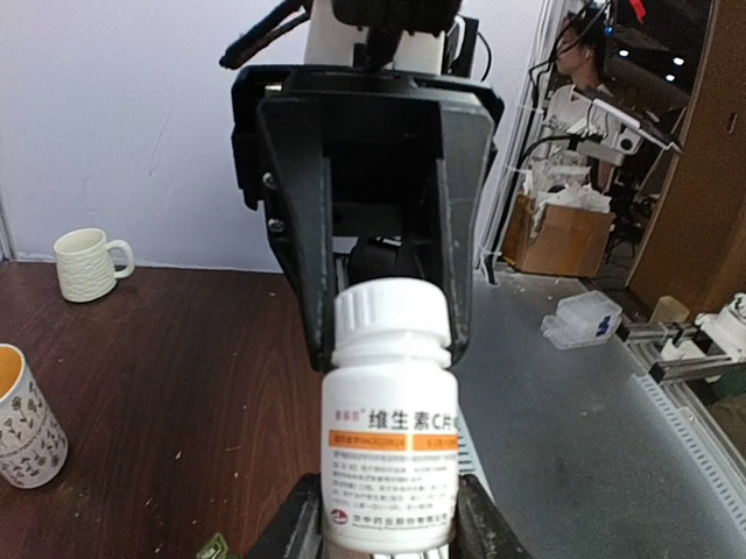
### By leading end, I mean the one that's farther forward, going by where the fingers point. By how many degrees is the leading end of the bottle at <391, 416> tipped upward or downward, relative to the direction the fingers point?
Up by 46°.

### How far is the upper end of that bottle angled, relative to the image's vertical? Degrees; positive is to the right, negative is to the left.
1

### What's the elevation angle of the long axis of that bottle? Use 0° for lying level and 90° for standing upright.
37°.

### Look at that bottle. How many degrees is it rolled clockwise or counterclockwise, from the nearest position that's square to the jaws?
CW by 1°.

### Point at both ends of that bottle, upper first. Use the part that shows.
<393, 278> and <388, 554>

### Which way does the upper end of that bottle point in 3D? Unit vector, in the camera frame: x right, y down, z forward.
(0.03, -0.93, 0.37)

